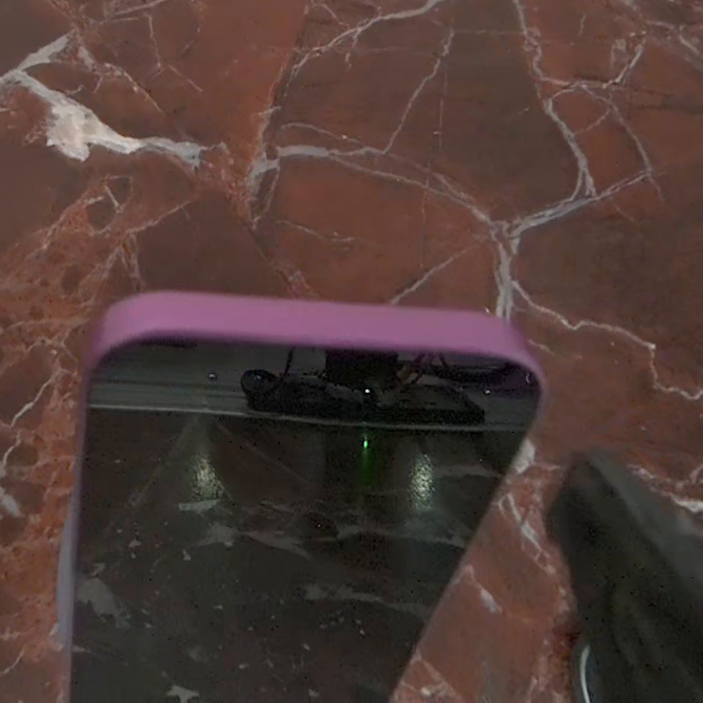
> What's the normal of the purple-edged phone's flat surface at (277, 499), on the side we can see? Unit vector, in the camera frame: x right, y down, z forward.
(0.20, 0.76, -0.62)
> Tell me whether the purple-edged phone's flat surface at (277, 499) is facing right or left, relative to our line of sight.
right
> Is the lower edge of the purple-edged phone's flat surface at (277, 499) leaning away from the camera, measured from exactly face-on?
yes
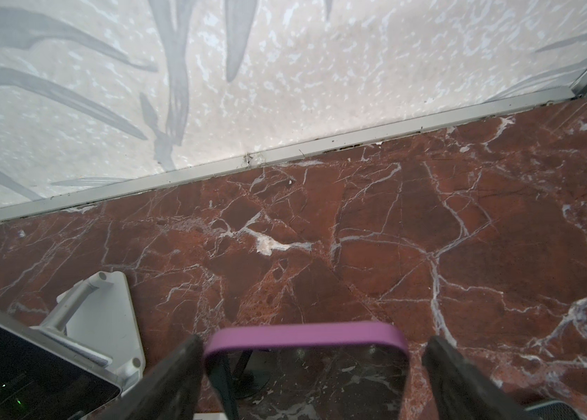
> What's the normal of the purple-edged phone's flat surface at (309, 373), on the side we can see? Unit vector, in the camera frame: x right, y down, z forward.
(-0.07, 0.39, -0.92)
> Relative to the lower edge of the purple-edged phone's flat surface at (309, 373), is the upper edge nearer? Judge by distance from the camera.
yes
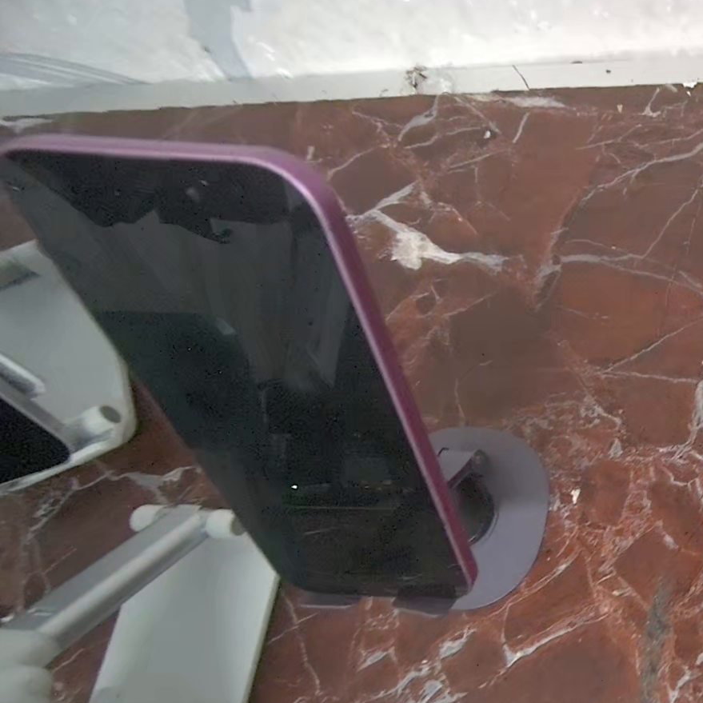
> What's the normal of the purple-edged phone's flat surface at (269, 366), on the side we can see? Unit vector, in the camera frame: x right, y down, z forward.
(-0.48, 0.53, -0.70)
